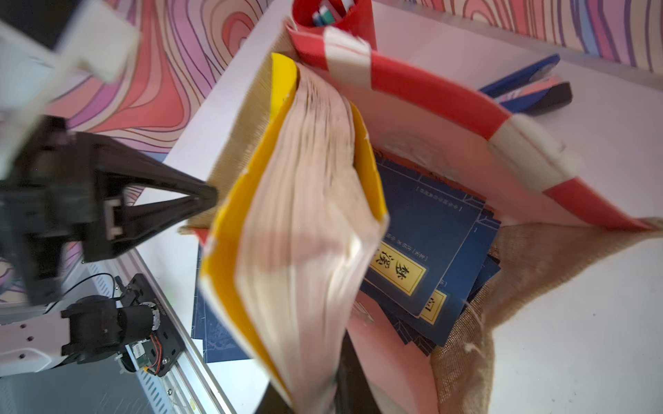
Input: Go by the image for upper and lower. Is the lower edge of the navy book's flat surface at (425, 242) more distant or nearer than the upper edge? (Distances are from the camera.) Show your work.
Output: Normal (right, down, forward): [-0.30, -0.28, -0.91]
Result: nearer
